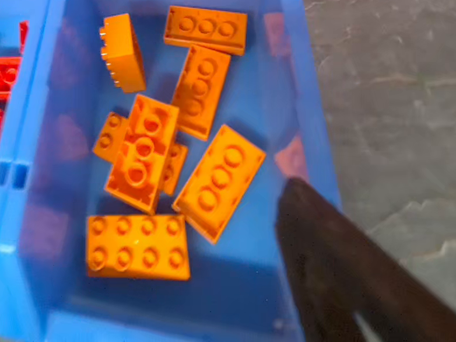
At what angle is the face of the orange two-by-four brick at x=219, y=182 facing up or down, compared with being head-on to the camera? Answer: up by 8°
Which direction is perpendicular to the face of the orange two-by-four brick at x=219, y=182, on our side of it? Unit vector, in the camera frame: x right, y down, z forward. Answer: [0.07, -0.16, -0.98]
